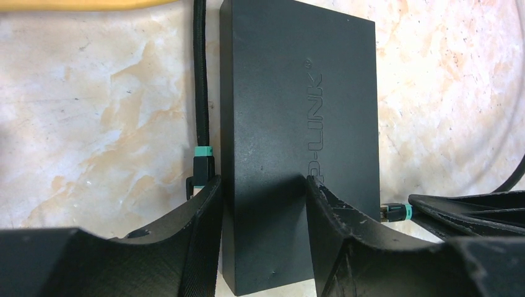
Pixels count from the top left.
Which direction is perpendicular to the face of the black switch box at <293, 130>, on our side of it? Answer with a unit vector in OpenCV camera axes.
(0.38, -0.02, -0.92)
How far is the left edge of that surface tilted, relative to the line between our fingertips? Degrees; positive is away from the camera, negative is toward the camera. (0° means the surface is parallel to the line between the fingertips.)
-24
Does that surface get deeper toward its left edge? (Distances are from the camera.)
no
